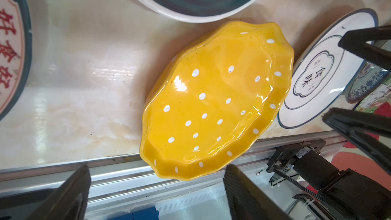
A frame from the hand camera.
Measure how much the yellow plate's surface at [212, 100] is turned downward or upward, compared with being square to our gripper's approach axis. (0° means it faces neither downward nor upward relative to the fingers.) down by 3°
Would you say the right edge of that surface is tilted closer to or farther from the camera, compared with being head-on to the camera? farther
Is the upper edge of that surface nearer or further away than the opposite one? nearer
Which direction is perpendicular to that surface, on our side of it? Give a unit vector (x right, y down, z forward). [0.51, 0.58, -0.63]
